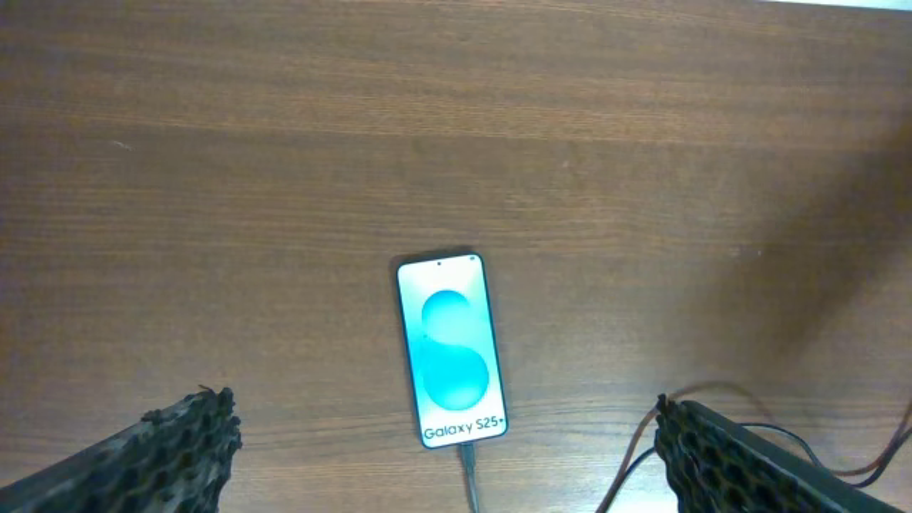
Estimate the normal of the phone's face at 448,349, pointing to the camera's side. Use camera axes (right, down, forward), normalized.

x=0.10, y=-0.02, z=-0.99

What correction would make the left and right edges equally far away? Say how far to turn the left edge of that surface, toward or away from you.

Turn it away from me by 5°.

